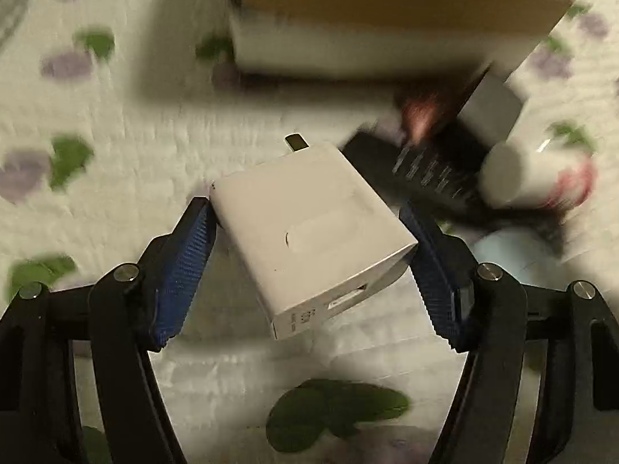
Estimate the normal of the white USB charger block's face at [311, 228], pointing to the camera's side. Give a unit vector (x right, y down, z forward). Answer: [0.07, -0.51, -0.86]
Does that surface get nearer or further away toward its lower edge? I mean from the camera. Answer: Nearer
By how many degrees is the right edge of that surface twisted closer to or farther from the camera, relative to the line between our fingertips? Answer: Farther from the camera by 3 degrees
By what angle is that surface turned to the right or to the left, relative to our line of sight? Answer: To the right by 5 degrees
